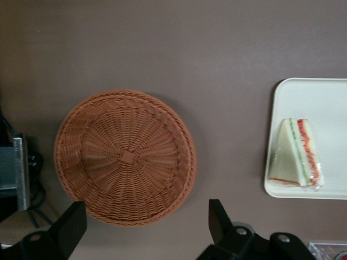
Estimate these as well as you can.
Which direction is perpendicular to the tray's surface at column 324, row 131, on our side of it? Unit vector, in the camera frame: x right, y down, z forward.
[-0.04, 0.19, -0.98]
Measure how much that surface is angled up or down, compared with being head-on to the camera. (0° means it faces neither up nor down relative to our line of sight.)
down by 14 degrees
